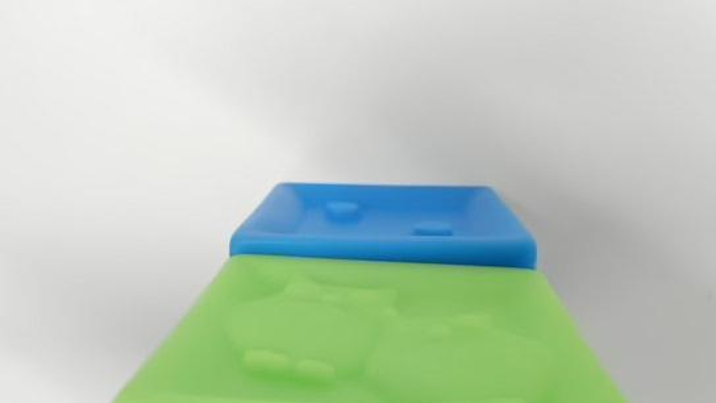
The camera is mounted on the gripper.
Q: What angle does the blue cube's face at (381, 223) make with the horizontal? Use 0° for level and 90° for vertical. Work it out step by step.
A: Normal (right, down, forward): (0.01, -0.98, -0.19)
Up: (-0.06, 0.19, -0.98)
Result: 90 degrees.
